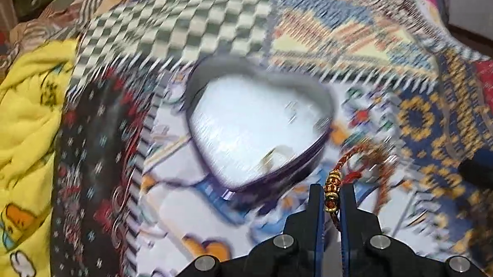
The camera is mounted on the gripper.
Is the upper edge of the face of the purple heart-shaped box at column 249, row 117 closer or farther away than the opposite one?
Farther away
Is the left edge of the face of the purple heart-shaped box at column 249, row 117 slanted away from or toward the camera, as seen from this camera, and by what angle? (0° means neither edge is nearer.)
4 degrees toward
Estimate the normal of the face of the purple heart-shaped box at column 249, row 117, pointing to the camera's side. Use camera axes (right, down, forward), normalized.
(0.04, -0.52, -0.85)
